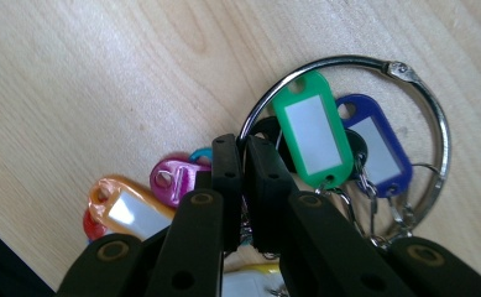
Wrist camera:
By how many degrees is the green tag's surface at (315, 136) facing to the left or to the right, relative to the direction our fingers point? Left by 2 degrees
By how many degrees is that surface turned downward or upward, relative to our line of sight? Down by 2 degrees
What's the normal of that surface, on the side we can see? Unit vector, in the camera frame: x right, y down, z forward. (0.06, 0.07, -1.00)
